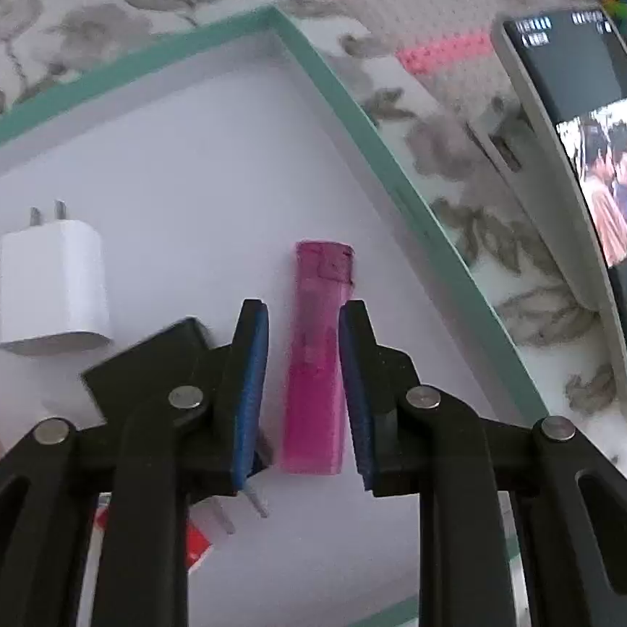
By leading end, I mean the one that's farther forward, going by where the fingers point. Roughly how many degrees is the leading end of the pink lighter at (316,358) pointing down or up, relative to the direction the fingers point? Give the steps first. Ends: upper (321,241); lower (309,473)
Axis, lower to upper (right, down, forward): x=0.05, y=-0.98, z=0.21
Fingers: x=-0.03, y=-0.50, z=0.87
Result: 48 degrees up
